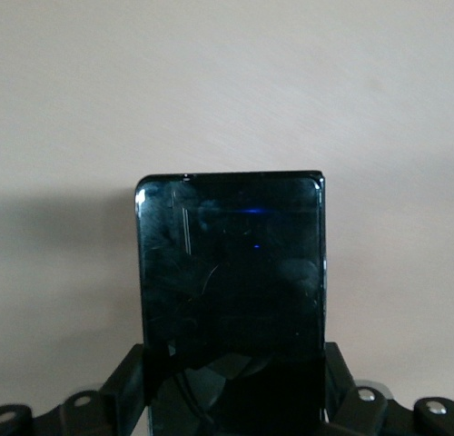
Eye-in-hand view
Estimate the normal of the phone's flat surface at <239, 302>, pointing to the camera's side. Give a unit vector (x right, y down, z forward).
[-0.10, 0.06, -0.99]
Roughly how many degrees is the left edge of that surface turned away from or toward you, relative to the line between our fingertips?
Away by 1°
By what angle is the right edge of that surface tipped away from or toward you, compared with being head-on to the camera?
Toward by 4°
